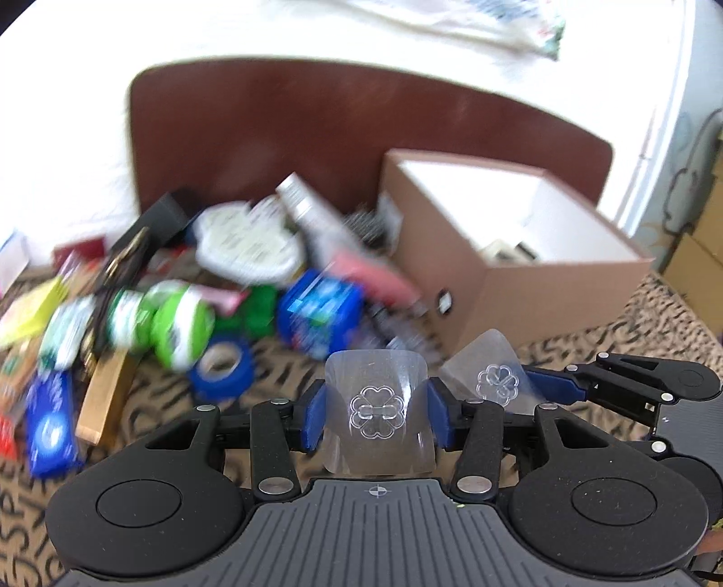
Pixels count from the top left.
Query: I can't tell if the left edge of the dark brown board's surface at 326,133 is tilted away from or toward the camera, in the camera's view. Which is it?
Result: Toward the camera
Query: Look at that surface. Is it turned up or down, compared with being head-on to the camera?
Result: Down
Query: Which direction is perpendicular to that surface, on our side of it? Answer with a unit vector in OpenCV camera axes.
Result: (0.26, 0.59, -0.77)
